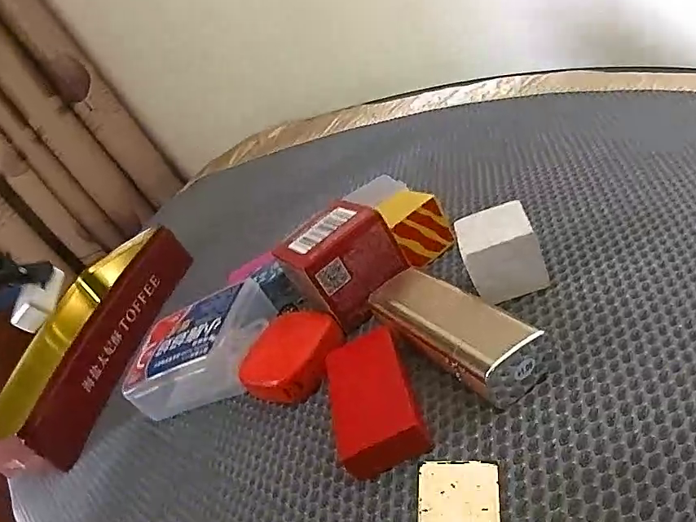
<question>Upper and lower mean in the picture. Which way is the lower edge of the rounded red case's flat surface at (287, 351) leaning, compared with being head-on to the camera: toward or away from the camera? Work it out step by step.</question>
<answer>Normal (right, down, forward): [-0.47, -0.73, -0.50]
Result: toward</answer>
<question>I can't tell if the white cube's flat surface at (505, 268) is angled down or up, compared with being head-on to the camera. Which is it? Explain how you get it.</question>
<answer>Normal (right, down, forward): [-0.05, 0.52, -0.85]
Result: down</answer>
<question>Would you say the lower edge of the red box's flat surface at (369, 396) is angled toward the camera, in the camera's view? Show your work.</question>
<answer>Normal (right, down, forward): [-0.47, -0.74, -0.48]
Result: yes</answer>
